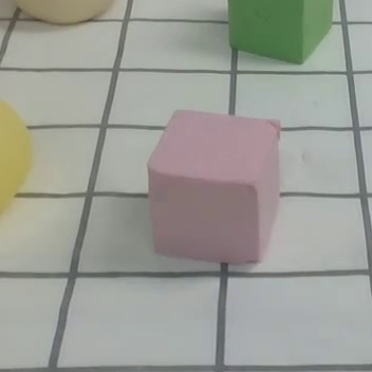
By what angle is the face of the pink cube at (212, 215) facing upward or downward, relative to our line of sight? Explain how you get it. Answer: Normal (right, down, forward): (-0.27, 0.60, -0.76)
Result: 40° downward.
